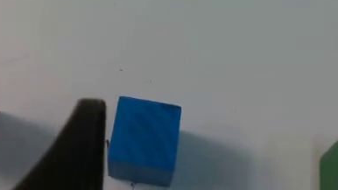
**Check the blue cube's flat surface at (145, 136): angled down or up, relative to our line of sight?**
up

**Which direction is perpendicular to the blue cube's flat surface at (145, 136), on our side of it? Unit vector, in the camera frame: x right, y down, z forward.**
x=0.07, y=-0.41, z=-0.91

